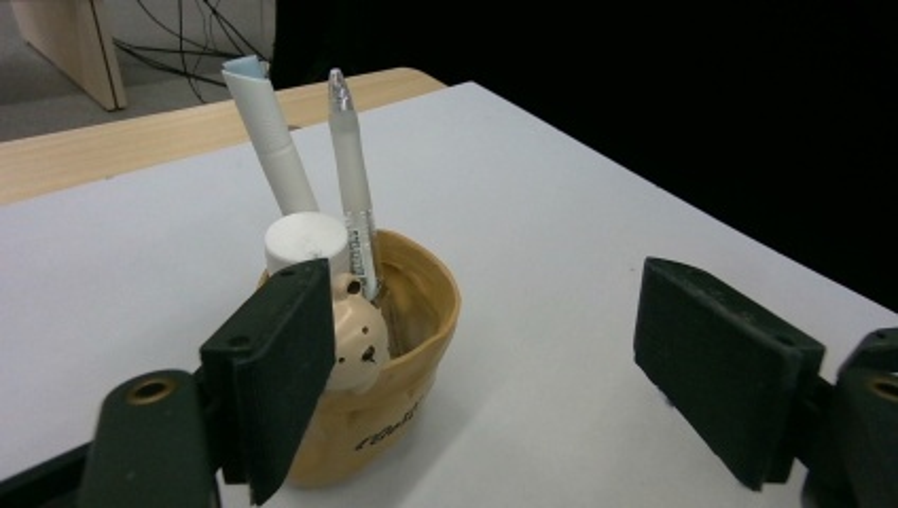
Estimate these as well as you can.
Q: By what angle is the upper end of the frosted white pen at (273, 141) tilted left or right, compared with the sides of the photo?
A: 22 degrees left
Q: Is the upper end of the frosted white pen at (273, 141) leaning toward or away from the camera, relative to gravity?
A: away from the camera
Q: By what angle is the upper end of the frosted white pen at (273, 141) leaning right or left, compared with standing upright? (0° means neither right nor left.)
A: 23 degrees left
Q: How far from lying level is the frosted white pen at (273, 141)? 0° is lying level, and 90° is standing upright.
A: 58 degrees
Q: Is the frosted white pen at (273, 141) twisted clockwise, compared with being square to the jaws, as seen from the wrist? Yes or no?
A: no
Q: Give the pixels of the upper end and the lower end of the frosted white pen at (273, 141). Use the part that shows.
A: (240, 58) and (303, 215)
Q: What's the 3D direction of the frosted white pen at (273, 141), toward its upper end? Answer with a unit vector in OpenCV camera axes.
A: x=-0.24, y=-0.88, z=-0.41
